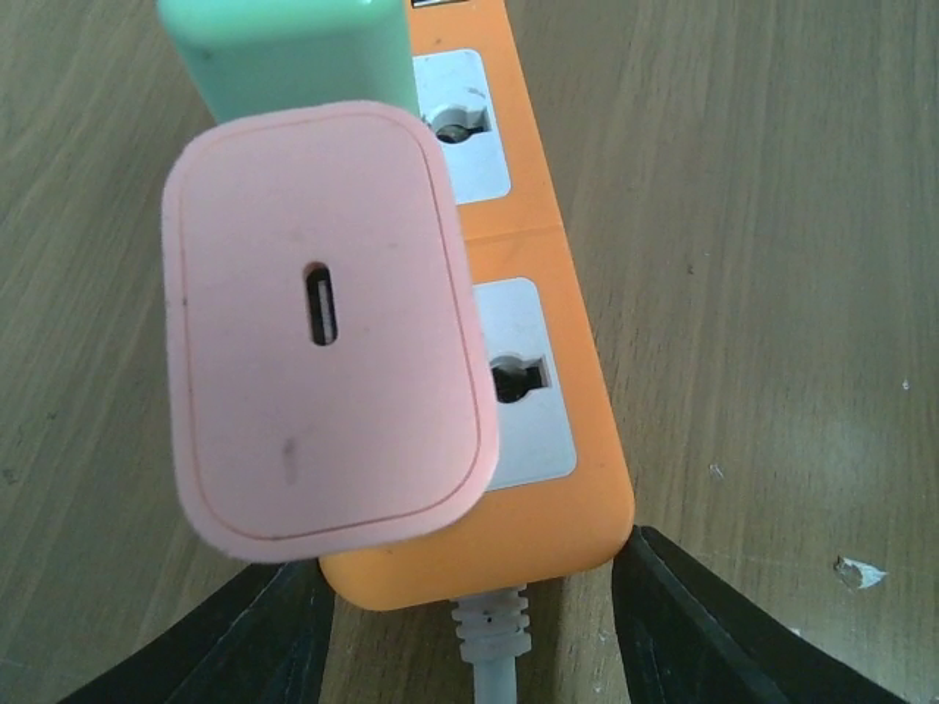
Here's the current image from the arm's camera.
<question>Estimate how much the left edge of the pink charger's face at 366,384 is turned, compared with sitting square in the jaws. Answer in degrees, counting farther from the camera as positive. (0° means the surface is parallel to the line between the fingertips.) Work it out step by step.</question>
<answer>Normal (right, down, forward): x=0.05, y=-0.27, z=-0.96
Line between the fingertips: x=1.00, y=-0.01, z=0.00
Result: -3</answer>
